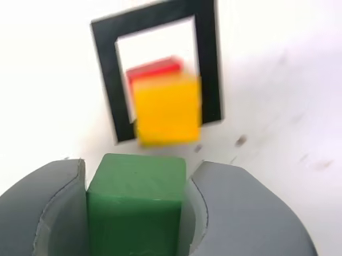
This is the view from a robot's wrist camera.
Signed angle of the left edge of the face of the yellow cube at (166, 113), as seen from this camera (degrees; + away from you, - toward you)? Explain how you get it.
Normal (right, down, forward): [0.11, 0.31, -0.95]
Result: -6
